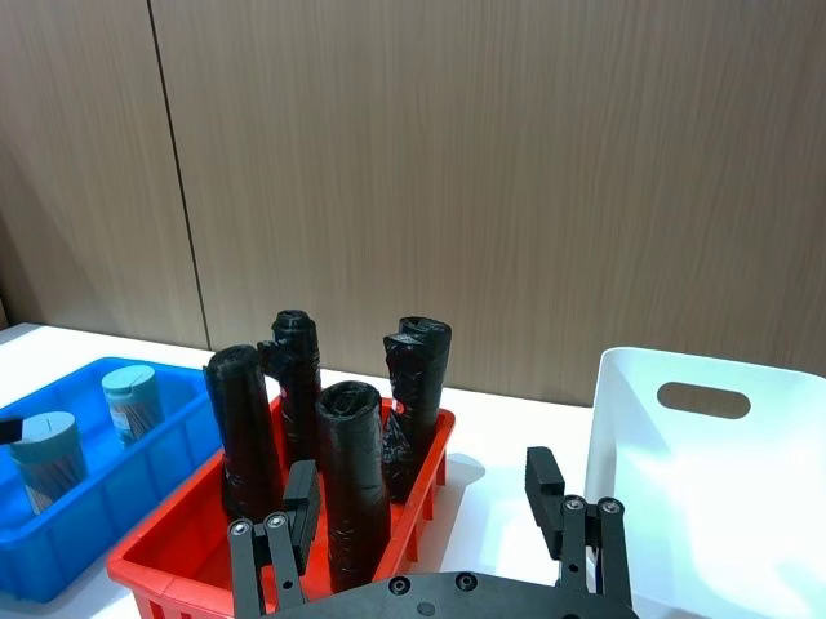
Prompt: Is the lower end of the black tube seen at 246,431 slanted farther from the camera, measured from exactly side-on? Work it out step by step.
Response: Ends: lower 258,521; upper 234,346
Axis, upper to lower (right, down, forward): x=0.02, y=0.95, z=0.30
Result: yes

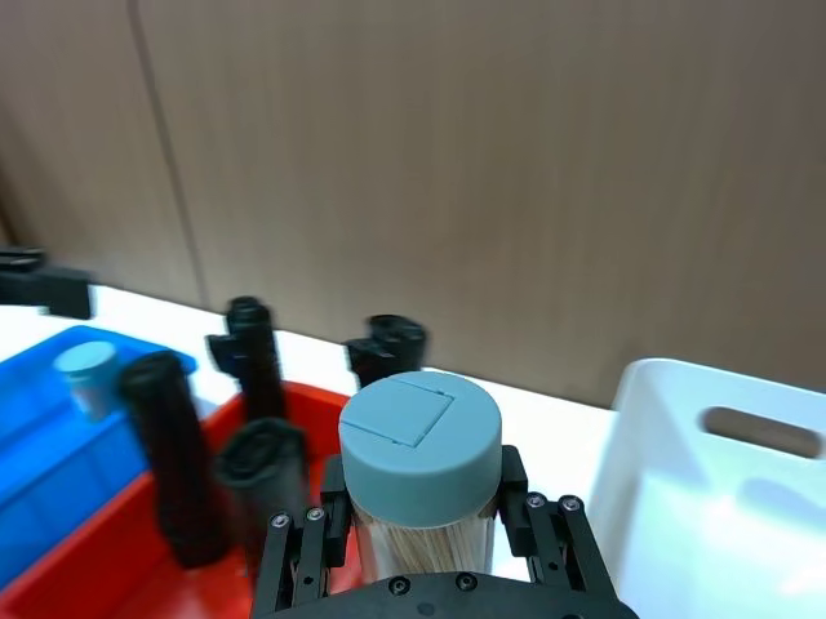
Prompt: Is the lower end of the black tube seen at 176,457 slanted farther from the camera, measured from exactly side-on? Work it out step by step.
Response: Ends: lower 204,565; upper 149,355
Axis, upper to lower (right, down, forward): x=0.00, y=0.91, z=0.42
Result: yes

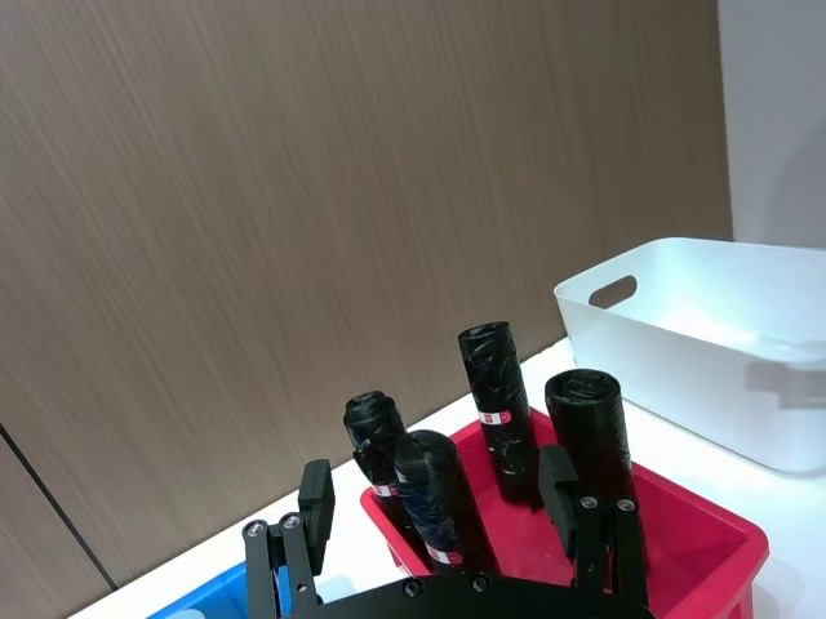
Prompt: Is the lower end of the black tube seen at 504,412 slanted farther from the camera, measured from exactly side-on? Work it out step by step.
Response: Ends: lower 525,508; upper 485,324
Axis, upper to lower (right, down, forward): x=0.23, y=0.95, z=0.19
Result: yes

